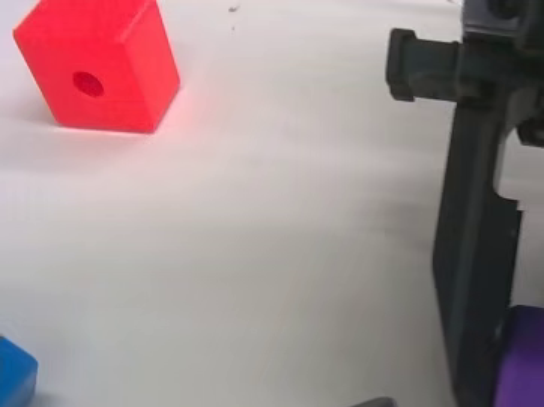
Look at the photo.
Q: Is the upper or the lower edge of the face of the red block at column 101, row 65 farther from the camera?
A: lower
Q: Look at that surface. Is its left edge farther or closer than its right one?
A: farther
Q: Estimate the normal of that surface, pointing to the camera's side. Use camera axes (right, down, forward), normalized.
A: [-0.24, 0.66, -0.72]
